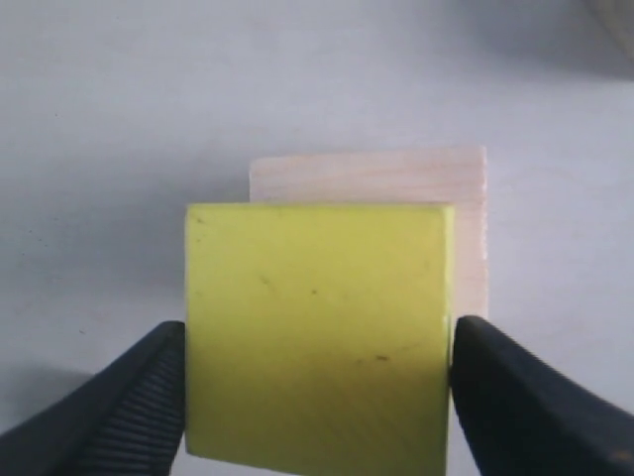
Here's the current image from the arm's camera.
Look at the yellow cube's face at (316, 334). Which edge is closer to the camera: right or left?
right

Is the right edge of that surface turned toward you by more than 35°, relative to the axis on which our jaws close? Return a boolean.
false

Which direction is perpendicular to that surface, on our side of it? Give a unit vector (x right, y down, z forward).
x=-0.21, y=0.03, z=-0.98

